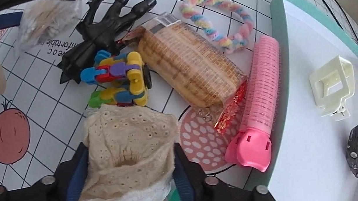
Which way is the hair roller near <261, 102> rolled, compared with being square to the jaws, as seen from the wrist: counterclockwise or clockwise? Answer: CW
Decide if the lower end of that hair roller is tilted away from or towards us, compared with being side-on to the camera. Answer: towards
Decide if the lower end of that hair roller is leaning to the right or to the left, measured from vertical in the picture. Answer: left
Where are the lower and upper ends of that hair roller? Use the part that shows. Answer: <244, 167> and <266, 35>
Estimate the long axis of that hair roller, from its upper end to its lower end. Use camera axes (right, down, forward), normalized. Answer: [-0.33, 0.90, -0.28]
